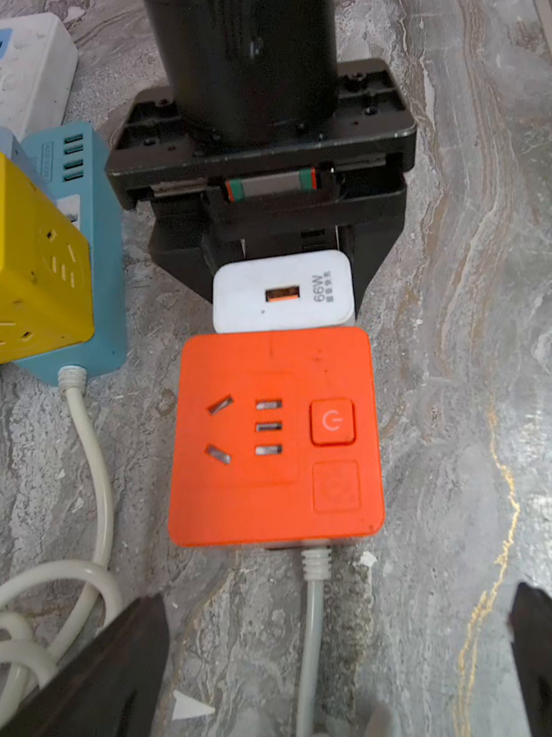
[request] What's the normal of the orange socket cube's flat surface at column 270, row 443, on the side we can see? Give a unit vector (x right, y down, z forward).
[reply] (-0.19, -0.28, -0.94)
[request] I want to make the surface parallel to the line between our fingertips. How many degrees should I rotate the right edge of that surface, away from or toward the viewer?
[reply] Turn it 3° away from the viewer.
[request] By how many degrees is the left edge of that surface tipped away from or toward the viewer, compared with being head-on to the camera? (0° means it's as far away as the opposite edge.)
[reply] 12° away.
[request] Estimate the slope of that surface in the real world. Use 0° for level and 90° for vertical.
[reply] 7°.
